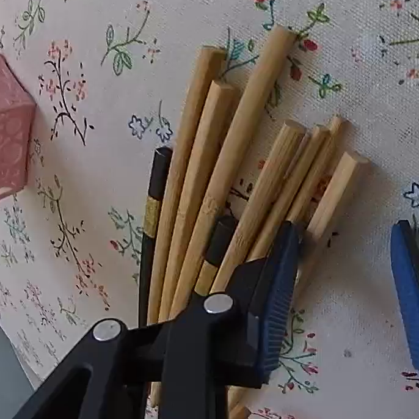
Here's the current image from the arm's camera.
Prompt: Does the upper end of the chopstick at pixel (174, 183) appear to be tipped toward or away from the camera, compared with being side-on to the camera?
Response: toward

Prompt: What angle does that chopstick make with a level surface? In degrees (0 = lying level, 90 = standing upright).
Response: 1°

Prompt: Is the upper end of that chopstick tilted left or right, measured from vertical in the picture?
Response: right

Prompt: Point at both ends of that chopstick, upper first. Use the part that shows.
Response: (212, 46) and (152, 323)

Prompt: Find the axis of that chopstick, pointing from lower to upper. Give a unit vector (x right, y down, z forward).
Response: [0.23, -0.81, -0.54]

